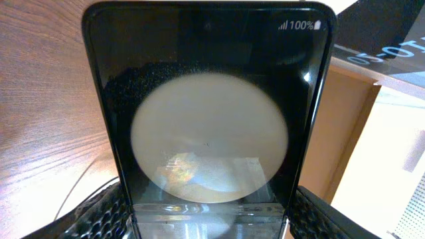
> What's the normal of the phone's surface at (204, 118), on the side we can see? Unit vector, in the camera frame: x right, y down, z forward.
x=0.00, y=0.43, z=-0.90
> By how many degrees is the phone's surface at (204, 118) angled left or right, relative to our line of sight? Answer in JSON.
{"direction": "left", "degrees": 2}
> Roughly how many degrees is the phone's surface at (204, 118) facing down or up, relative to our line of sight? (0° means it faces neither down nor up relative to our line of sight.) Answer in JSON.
{"direction": "down", "degrees": 25}
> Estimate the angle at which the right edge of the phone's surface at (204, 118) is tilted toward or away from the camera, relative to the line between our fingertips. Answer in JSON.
{"direction": "away", "degrees": 1}
